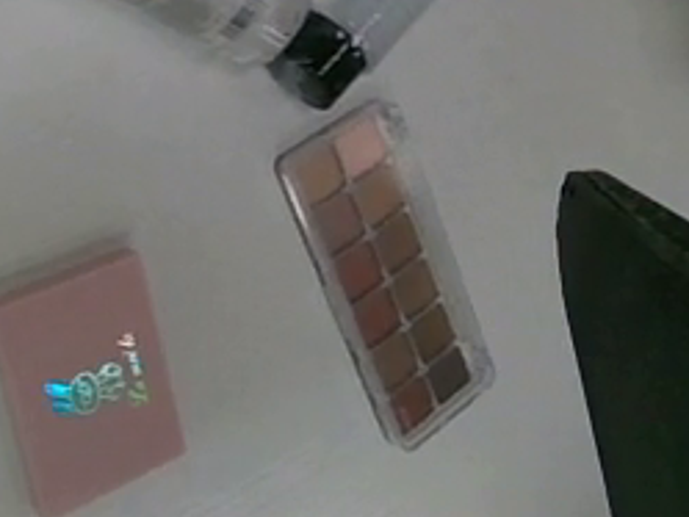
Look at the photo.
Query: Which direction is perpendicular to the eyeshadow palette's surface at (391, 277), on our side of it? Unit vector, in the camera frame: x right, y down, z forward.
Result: x=0.59, y=0.18, z=-0.78
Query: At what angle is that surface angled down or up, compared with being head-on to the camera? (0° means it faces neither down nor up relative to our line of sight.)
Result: 15 degrees down
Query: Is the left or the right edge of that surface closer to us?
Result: left
